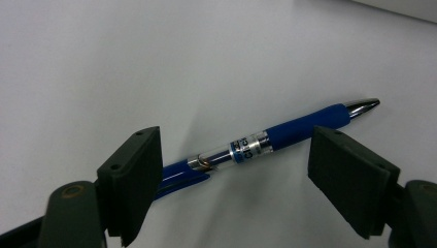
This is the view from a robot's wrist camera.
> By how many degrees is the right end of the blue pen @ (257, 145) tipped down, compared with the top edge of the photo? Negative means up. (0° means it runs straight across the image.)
-21
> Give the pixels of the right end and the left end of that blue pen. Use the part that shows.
(377, 98) and (152, 185)
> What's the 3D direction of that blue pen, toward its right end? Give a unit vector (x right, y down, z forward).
(0.92, -0.37, -0.15)
